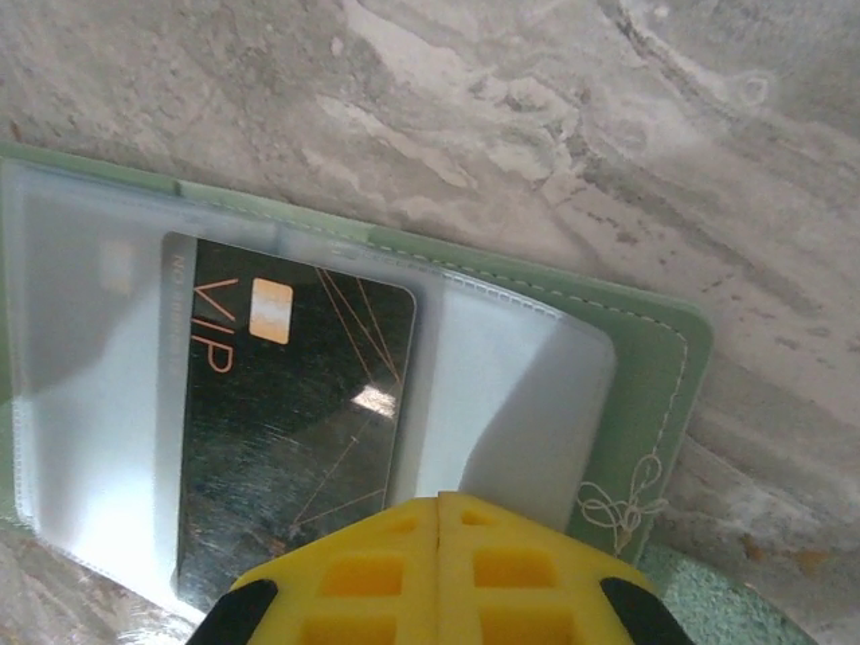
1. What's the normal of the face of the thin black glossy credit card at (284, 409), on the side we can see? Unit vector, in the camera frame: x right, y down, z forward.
(-0.37, 0.18, -0.91)
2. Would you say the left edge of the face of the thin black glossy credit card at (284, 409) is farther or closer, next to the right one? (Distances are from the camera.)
farther
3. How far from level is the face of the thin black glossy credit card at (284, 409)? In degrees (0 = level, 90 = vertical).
1°
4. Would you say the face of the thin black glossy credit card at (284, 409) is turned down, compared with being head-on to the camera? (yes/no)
yes
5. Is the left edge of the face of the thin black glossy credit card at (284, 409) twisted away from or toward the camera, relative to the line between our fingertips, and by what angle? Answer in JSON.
{"direction": "away", "degrees": 21}
